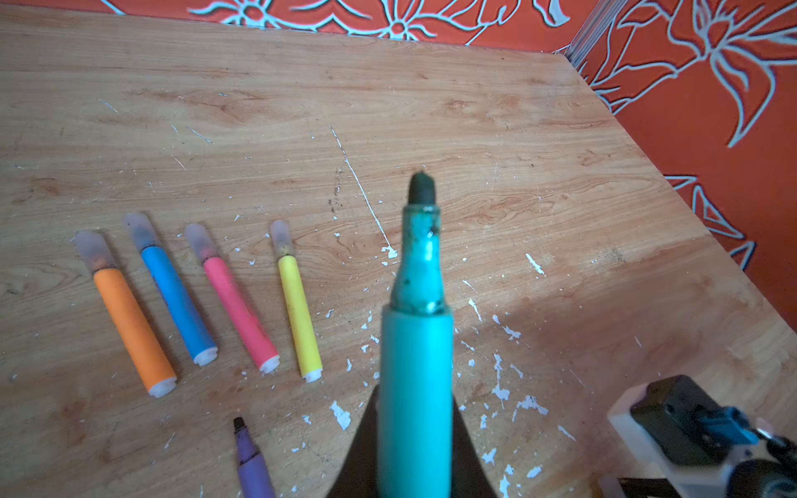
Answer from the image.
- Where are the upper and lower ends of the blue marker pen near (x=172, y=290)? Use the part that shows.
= (x=132, y=212) and (x=210, y=362)
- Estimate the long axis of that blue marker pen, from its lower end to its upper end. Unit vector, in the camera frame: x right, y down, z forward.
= (-0.63, -0.74, 0.24)
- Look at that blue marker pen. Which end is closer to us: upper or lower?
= lower
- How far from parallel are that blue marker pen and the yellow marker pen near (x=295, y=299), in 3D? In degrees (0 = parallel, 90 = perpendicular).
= 19 degrees
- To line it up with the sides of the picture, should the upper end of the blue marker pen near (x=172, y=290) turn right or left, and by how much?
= turn it 28 degrees right
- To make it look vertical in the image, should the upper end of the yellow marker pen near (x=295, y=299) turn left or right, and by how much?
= turn it 13 degrees right
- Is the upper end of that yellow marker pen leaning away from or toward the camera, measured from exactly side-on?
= away
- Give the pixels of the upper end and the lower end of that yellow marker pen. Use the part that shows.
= (x=278, y=220) and (x=313, y=381)
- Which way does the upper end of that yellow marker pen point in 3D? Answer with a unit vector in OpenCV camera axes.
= (-0.36, -0.85, 0.38)
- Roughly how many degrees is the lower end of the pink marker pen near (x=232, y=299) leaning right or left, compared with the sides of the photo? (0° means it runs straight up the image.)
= 30 degrees right
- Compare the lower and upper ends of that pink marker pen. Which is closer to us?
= lower
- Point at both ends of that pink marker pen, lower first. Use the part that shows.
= (x=273, y=369) and (x=189, y=224)
